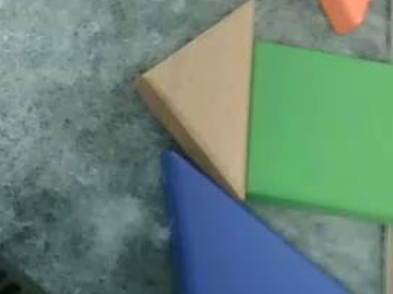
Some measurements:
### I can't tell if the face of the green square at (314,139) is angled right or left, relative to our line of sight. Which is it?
right

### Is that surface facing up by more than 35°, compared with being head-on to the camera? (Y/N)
N

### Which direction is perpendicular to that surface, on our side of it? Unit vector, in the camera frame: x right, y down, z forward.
x=0.36, y=-0.21, z=-0.91

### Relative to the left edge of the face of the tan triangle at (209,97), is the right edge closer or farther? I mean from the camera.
farther

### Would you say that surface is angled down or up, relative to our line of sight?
up

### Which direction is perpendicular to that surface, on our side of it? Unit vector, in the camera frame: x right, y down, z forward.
x=0.36, y=-0.22, z=-0.91

